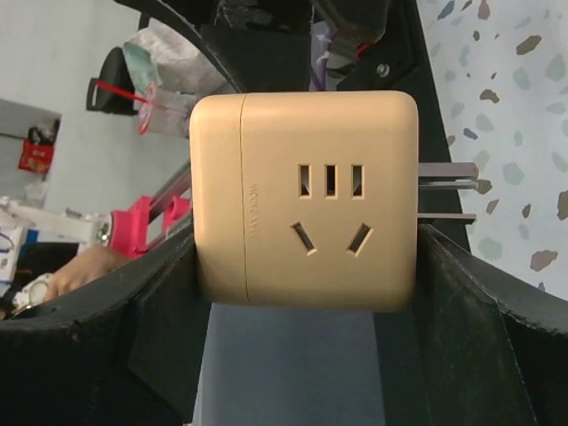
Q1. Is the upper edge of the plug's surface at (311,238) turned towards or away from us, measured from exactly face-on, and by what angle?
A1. Towards by 16 degrees.

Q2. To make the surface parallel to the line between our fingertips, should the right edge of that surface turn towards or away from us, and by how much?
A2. Turn it away from us by 6 degrees.

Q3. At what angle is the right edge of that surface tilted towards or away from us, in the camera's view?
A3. Towards by 8 degrees.

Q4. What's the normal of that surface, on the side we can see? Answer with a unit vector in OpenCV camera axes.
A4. [-0.18, 0.22, -0.96]

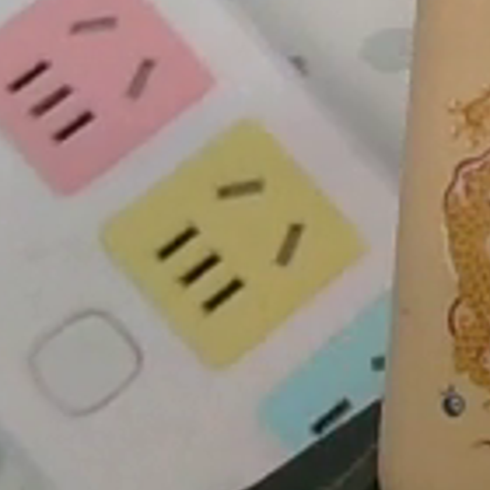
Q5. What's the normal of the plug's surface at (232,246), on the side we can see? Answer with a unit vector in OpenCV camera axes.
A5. [-0.22, -0.22, -0.95]

